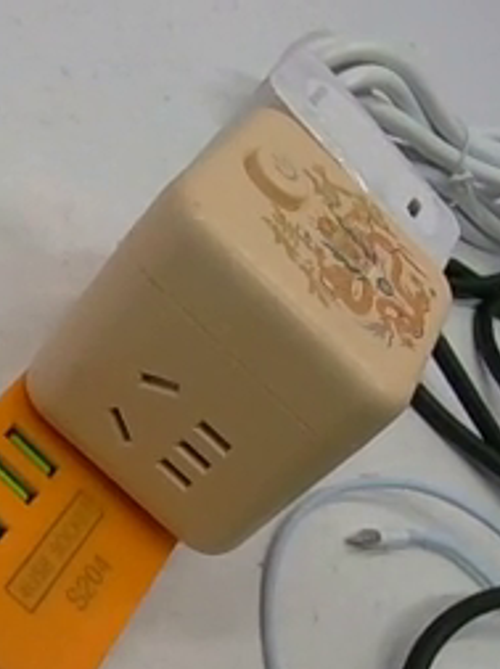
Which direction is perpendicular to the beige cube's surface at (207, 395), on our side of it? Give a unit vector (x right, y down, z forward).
x=-0.31, y=0.41, z=-0.86

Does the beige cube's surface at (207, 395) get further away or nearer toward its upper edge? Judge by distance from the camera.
nearer

